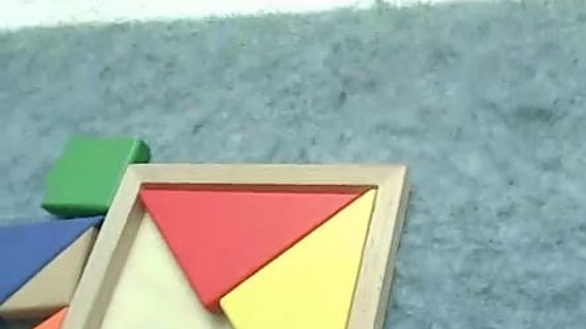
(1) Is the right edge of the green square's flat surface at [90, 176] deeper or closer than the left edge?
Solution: Closer.
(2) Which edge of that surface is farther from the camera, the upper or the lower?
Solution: The upper edge.
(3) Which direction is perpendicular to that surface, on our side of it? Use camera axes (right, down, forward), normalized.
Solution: [-0.37, -0.57, -0.73]
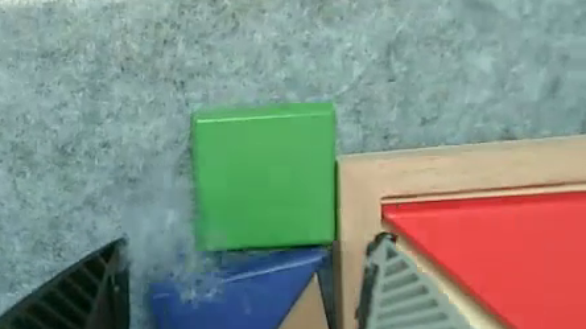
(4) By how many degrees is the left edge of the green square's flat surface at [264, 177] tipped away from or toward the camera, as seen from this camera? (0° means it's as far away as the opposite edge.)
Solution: Toward the camera by 8 degrees.
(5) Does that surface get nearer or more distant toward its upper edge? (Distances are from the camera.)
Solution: Nearer.
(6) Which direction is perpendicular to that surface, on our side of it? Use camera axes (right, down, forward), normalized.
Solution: [0.18, 0.21, -0.96]
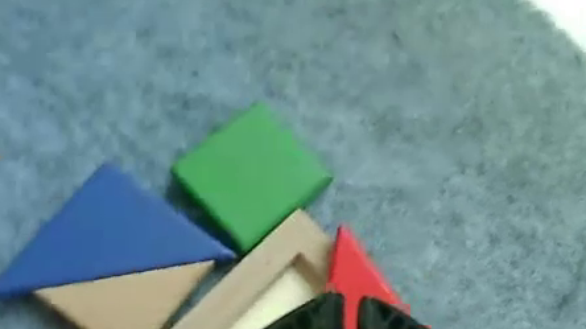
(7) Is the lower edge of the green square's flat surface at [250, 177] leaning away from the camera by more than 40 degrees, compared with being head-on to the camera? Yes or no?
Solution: No.
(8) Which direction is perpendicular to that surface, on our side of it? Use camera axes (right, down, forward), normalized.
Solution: [0.00, -0.34, -0.94]
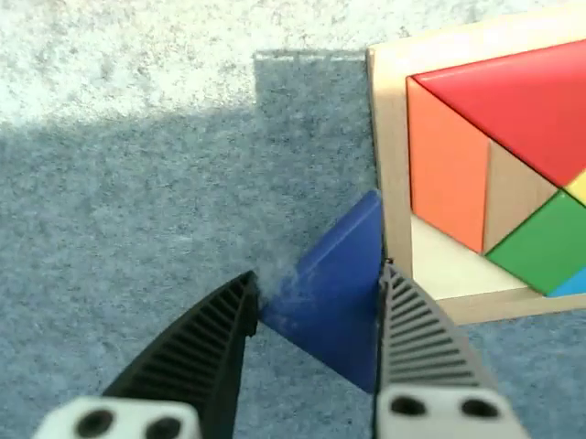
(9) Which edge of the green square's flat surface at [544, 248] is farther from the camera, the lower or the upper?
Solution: The lower edge.
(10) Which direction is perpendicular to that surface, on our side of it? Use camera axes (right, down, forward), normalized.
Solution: [-0.03, 0.53, -0.85]
